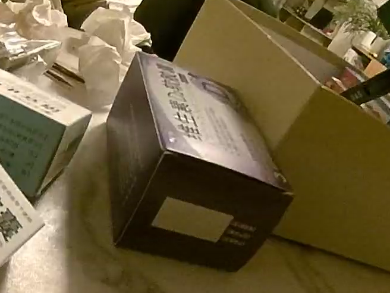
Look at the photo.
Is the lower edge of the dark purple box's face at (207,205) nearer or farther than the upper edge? farther
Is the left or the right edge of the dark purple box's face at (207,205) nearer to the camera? the left edge
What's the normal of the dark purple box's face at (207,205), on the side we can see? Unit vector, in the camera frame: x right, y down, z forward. [0.18, 0.49, -0.86]
